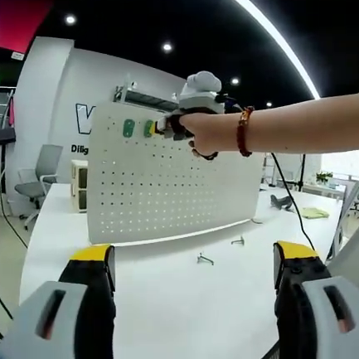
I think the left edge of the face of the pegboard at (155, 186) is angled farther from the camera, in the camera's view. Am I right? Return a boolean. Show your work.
Normal (right, down, forward): [0.54, 0.19, -0.82]
Result: false
